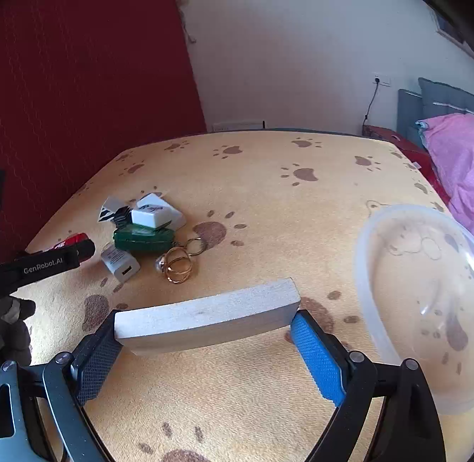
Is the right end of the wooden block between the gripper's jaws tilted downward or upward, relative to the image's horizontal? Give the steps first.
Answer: Ends: right (x=299, y=296); left (x=115, y=339)
Result: up
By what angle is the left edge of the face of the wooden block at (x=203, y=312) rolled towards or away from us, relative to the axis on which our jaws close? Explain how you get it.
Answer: Normal (right, down, forward): (0.01, -0.63, -0.78)
Line between the fingertips: (0.99, 0.01, 0.12)
Result: away by 5°
